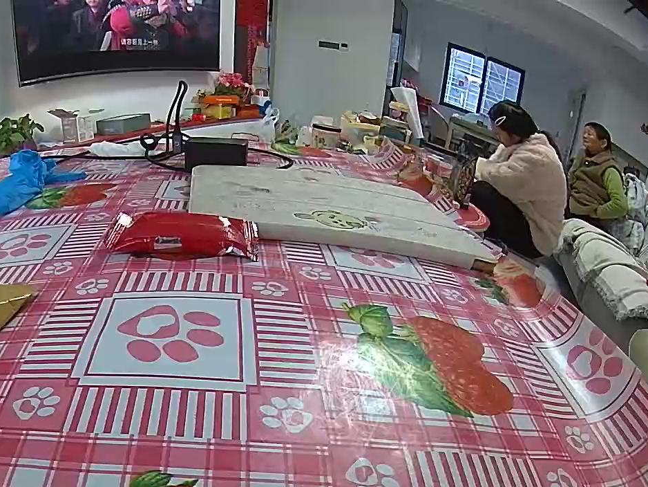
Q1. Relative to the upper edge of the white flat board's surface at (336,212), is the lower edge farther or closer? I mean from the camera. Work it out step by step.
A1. Normal (right, down, forward): (0.17, -0.92, -0.36)
Result: closer

